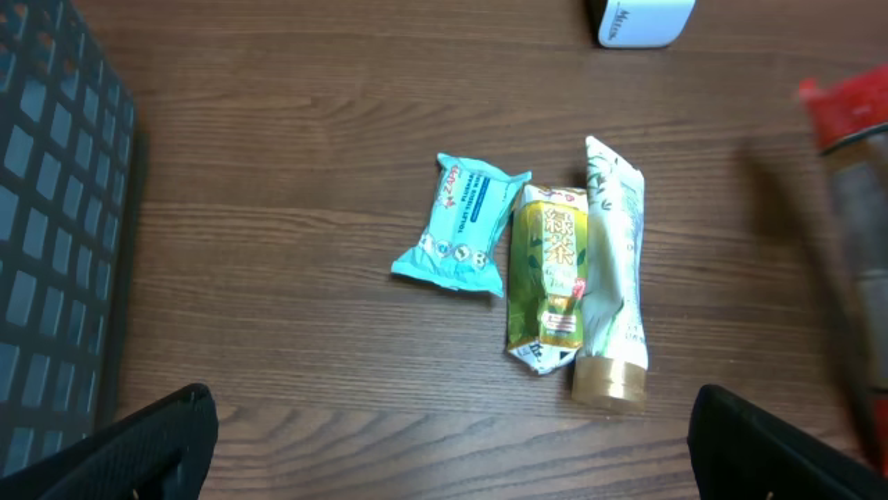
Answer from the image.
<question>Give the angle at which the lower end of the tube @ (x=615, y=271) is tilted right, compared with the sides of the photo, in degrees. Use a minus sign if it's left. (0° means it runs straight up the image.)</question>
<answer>-2</answer>
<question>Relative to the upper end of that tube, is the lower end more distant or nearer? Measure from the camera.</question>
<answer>nearer</answer>
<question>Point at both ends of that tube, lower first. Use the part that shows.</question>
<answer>(x=610, y=410) and (x=618, y=134)</answer>
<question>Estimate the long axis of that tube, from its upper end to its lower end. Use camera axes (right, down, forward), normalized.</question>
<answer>[-0.18, 0.90, -0.40]</answer>
